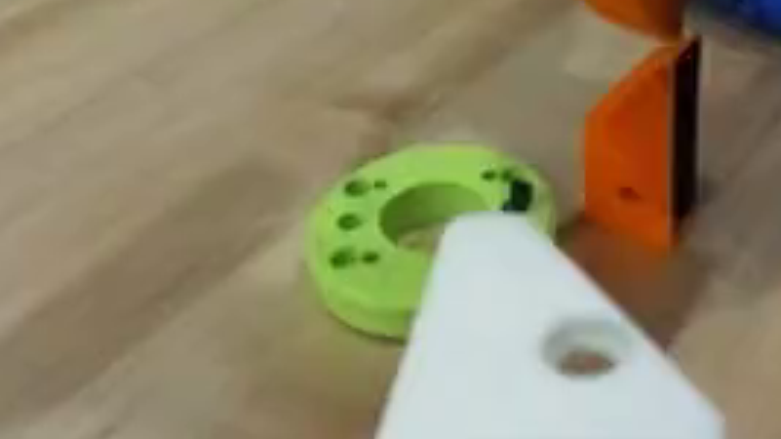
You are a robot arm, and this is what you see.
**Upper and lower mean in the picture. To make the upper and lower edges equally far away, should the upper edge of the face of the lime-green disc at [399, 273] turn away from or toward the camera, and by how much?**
turn it 46° toward the camera

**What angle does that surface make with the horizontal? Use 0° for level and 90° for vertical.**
0°

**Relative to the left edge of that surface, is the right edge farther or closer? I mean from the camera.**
closer

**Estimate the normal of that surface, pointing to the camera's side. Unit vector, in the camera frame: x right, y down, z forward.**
[-0.13, -0.75, -0.65]

